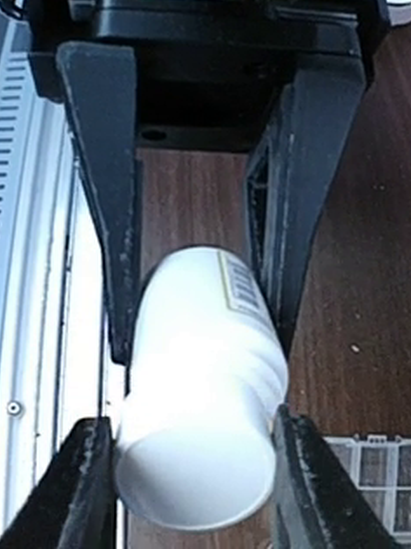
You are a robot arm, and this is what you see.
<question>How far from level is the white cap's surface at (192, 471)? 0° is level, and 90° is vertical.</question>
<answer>39 deg</answer>
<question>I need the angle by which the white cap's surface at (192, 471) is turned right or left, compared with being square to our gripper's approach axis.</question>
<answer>right by 1 deg</answer>
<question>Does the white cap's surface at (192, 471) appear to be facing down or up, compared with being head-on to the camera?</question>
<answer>down</answer>
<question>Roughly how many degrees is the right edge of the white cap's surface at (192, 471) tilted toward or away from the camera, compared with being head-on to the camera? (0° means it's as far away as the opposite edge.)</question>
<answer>away from the camera by 2 deg</answer>
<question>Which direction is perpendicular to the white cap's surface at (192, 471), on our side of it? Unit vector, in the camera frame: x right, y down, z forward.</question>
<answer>(0.05, 0.33, -0.94)</answer>
